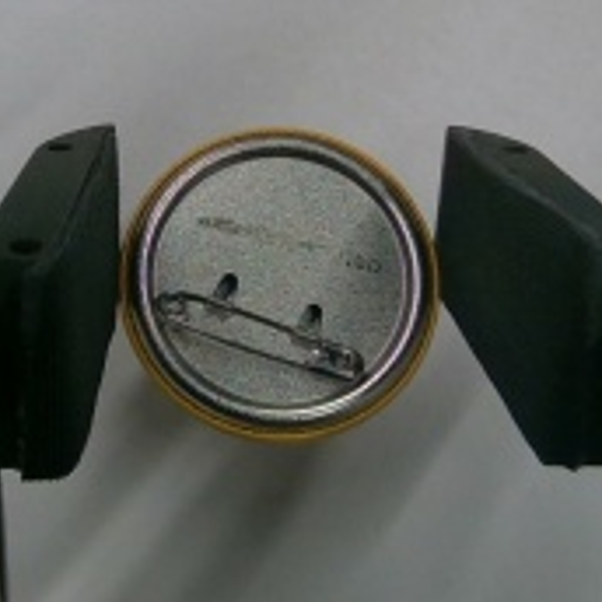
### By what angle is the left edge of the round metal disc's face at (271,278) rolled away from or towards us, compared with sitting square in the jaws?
0°

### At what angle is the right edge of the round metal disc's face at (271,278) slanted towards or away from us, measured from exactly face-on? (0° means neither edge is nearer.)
3° away

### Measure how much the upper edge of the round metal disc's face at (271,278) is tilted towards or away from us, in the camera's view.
7° away

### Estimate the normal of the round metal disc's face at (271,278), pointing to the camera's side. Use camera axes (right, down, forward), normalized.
[0.08, -0.09, -0.99]

